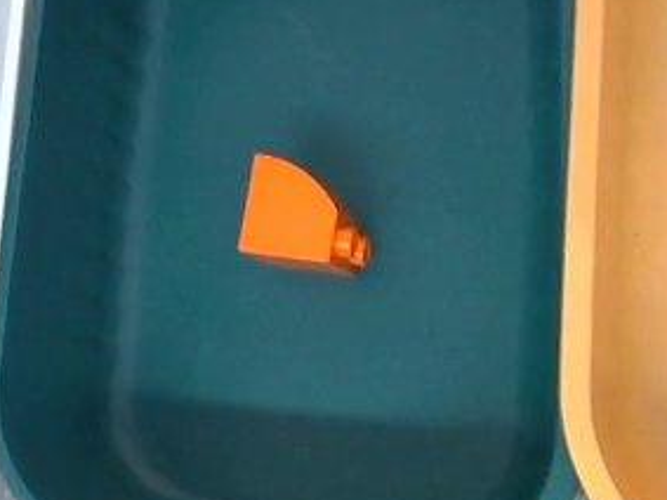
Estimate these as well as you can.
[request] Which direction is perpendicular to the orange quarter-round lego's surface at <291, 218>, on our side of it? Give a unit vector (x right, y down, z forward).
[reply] (-0.25, -0.15, -0.96)
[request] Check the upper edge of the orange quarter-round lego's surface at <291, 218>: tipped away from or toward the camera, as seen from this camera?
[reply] away
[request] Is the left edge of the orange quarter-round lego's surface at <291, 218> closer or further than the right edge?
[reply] further
